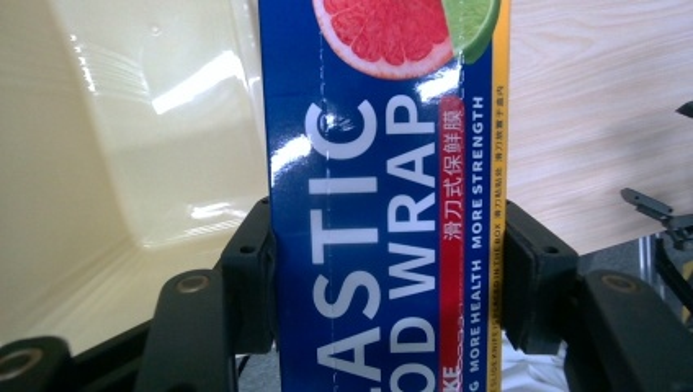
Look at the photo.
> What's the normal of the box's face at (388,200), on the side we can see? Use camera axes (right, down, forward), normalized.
[0.02, 0.12, -0.99]
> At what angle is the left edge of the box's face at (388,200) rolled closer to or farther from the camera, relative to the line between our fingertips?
closer by 1°
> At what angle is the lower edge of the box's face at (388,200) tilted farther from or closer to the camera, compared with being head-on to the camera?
farther by 8°
